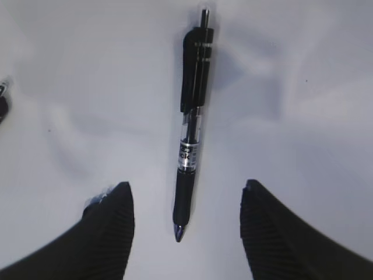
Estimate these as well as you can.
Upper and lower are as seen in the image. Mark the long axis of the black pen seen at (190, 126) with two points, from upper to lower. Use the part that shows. (201, 9) and (179, 242)
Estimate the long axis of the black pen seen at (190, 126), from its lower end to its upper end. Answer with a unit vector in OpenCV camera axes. x=0.08, y=-0.93, z=-0.35
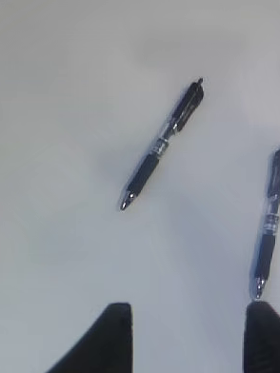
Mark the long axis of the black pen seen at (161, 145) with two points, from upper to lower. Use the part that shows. (203, 79) and (120, 209)
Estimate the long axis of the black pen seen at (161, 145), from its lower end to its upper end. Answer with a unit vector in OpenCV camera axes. x=0.51, y=-0.79, z=0.33
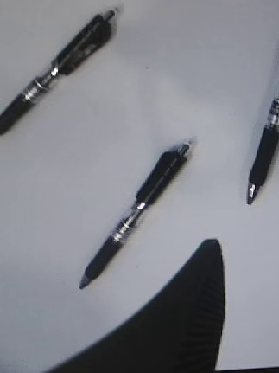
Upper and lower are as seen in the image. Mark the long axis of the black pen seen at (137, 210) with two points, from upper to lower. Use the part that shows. (187, 139) and (81, 288)
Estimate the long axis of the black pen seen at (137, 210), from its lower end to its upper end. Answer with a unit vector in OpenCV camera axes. x=0.48, y=-0.73, z=-0.49
